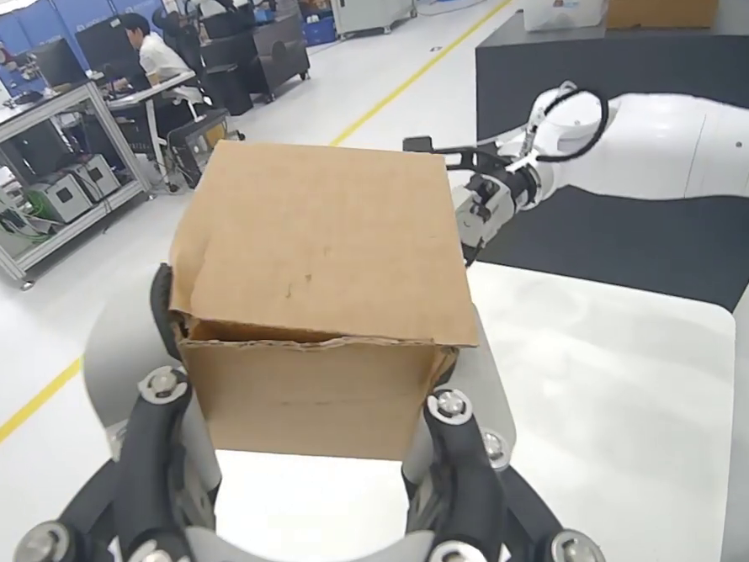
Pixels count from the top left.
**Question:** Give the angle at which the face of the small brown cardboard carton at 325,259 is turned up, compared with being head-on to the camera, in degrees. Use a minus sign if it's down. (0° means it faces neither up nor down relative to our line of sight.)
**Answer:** 42

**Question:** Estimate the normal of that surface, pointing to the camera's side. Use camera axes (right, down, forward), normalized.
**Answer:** (0.13, -0.63, -0.77)

